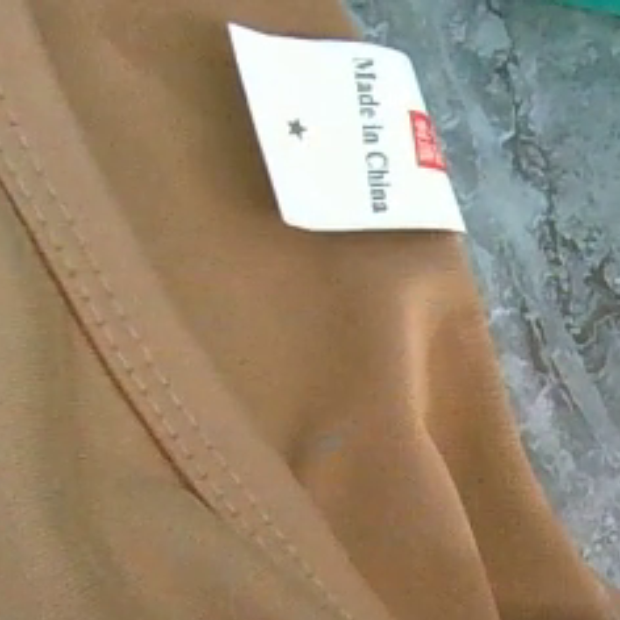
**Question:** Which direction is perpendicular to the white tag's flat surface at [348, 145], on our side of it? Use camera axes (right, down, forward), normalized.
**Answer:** x=0.36, y=-0.29, z=-0.89

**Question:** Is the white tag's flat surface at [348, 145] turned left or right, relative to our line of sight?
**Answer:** Right.

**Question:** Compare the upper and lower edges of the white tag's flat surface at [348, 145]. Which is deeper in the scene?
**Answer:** The upper edge.

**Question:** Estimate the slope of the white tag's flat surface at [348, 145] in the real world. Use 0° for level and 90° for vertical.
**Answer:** 11 degrees.

